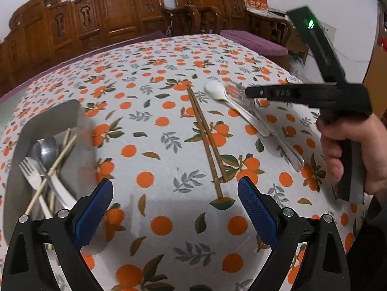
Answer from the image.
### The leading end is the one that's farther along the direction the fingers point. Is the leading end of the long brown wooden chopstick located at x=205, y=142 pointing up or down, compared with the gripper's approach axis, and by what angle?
Up by 32 degrees

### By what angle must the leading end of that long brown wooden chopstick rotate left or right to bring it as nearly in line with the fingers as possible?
Turn it right by 7 degrees

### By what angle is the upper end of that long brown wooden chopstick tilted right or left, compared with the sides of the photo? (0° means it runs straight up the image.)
Left by 16 degrees

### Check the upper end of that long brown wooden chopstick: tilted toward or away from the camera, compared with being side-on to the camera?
Away from the camera

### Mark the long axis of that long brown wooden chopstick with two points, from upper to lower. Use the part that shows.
x=188, y=86 and x=220, y=198

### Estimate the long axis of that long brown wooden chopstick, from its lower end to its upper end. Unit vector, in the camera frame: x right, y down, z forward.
(-0.18, -0.78, 0.60)

